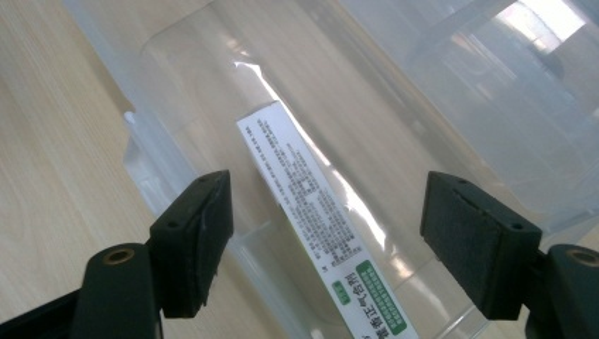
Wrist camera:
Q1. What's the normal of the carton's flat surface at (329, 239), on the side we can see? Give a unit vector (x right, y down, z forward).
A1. x=-0.04, y=-0.21, z=-0.98

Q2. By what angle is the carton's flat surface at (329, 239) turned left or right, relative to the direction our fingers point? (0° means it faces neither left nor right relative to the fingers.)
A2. 3° left

